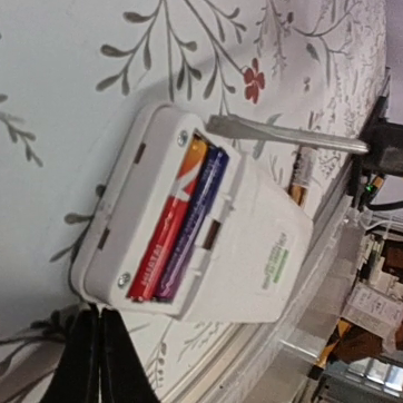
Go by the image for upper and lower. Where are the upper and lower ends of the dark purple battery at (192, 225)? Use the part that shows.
(220, 149) and (160, 301)
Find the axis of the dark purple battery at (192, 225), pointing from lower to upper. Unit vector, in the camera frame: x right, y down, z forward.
x=0.35, y=-0.93, z=0.08
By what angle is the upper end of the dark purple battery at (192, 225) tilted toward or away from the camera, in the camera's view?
1 degree away from the camera.
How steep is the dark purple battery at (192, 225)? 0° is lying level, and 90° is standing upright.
0 degrees.
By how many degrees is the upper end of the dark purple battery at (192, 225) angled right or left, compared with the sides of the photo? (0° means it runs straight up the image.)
21 degrees right.
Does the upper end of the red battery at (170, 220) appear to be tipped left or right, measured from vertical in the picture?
Right.
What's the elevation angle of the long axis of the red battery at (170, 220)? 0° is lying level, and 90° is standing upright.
1 degree.
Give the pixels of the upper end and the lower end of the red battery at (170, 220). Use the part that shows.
(202, 139) and (136, 300)
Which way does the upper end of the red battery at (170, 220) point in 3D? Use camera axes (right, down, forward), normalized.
x=0.35, y=-0.93, z=0.12
